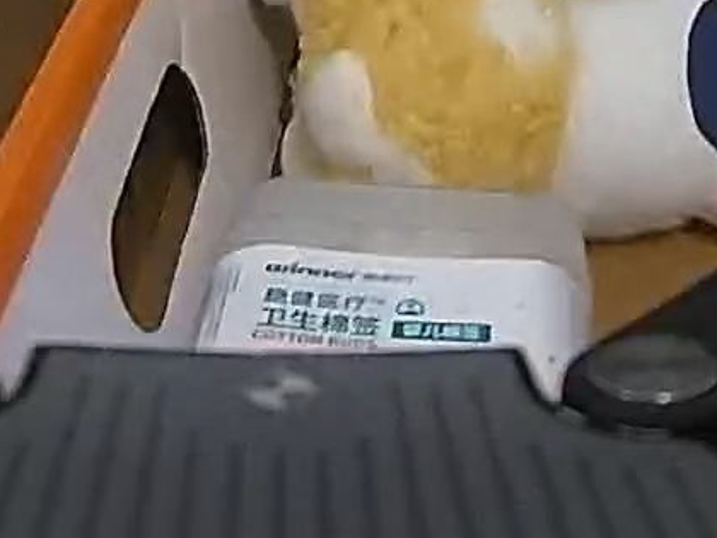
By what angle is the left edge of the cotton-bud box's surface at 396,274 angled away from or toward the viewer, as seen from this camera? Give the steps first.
Normal (right, down, forward): x=0.02, y=-0.73, z=-0.68
Result: toward by 3 degrees

